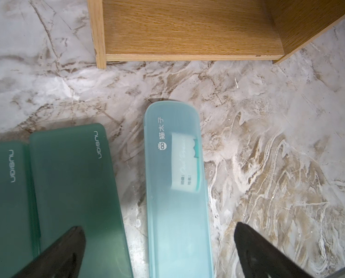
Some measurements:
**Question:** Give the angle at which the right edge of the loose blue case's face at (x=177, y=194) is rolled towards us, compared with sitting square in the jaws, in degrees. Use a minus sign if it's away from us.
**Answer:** -16

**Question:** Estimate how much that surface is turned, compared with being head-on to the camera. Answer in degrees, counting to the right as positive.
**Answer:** 22

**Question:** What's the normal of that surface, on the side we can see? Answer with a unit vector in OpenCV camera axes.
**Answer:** (0.35, -0.19, -0.92)

